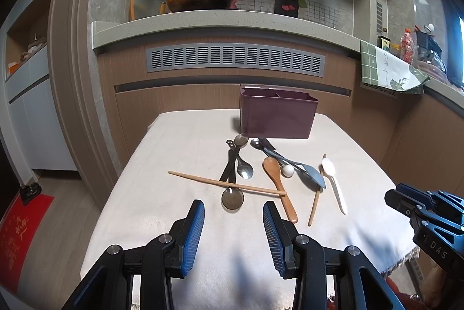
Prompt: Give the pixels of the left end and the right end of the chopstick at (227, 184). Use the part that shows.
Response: (168, 172) and (286, 194)

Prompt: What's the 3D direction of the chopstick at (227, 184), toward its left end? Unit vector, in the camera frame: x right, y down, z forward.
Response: [-0.96, -0.13, 0.23]

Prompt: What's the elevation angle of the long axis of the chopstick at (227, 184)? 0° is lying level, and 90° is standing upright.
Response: 2 degrees

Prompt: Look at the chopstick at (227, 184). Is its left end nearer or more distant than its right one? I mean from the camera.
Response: more distant

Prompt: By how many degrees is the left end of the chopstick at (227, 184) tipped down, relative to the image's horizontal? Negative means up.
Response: -10

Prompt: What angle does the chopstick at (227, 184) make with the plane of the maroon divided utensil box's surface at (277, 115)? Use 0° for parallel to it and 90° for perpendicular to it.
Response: 13 degrees

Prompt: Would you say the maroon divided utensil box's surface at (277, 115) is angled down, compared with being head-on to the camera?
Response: yes

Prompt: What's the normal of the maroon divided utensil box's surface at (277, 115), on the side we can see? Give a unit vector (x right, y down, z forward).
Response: [-0.04, 0.58, -0.81]

